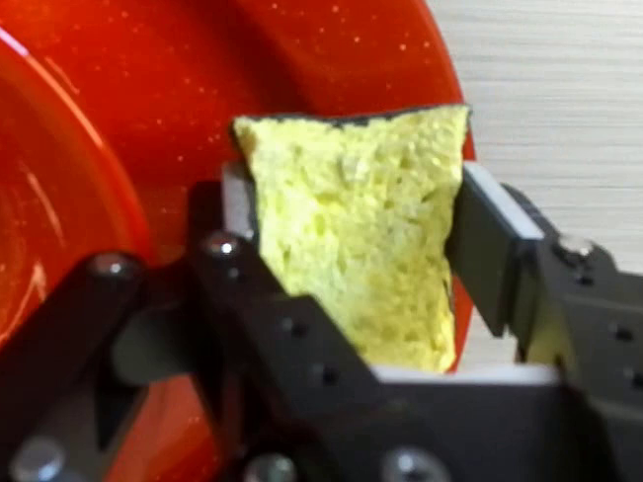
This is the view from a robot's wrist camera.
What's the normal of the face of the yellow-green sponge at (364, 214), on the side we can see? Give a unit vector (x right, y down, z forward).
[0.19, 0.15, -0.97]
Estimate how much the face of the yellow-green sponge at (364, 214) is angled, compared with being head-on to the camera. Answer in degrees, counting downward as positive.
7
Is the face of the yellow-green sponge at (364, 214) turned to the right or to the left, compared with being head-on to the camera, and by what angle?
Right by 14°.
